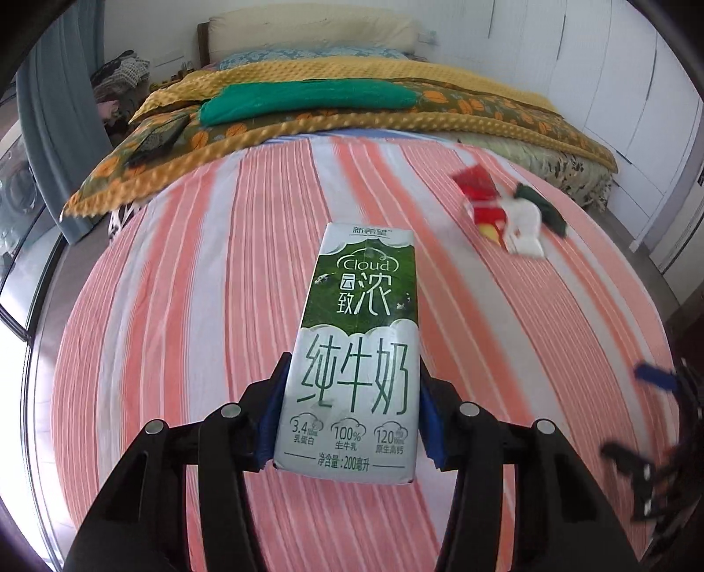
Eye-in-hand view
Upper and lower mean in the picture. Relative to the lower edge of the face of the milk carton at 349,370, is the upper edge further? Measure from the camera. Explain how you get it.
Normal (right, down, forward): x=0.01, y=-0.58, z=-0.81
Result: yes

